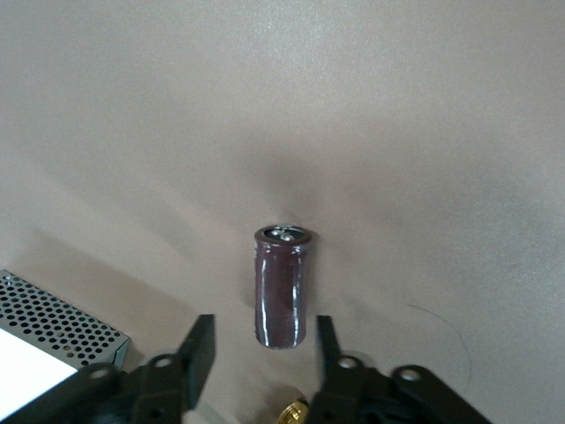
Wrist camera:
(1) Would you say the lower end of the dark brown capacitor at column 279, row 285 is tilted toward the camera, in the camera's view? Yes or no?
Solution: No.
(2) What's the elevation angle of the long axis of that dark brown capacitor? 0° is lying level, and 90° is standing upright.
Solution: 2 deg.
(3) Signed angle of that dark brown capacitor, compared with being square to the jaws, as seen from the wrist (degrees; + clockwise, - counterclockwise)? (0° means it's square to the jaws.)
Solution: 1
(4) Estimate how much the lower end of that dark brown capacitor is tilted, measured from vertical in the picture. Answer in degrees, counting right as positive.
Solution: 0
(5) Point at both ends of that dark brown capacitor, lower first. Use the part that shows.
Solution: column 280, row 349 and column 279, row 225
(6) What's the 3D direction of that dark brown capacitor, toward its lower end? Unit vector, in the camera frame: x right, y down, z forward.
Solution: x=0.00, y=0.97, z=0.23
